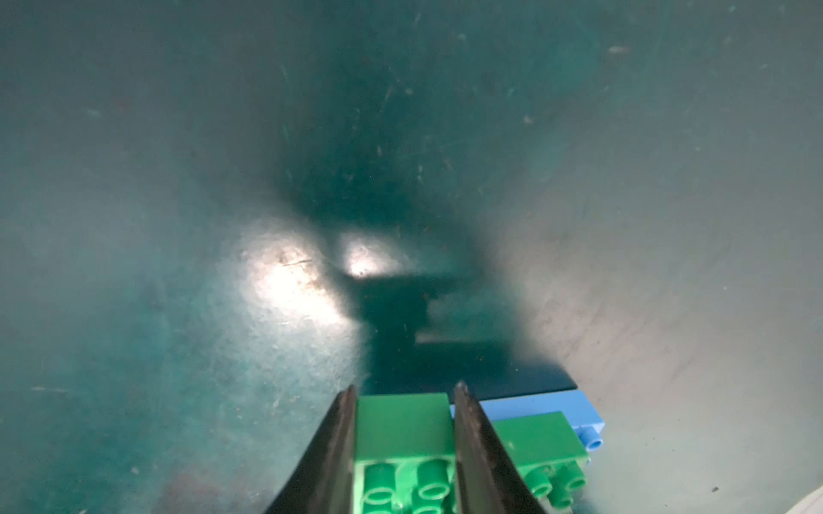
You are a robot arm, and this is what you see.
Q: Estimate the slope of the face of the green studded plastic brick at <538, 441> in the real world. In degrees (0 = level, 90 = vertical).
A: 84°
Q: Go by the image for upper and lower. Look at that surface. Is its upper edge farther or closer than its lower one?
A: Farther
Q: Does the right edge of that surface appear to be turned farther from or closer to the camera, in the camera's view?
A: Farther from the camera
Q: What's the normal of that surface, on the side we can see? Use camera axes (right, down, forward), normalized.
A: [0.12, -0.82, -0.56]
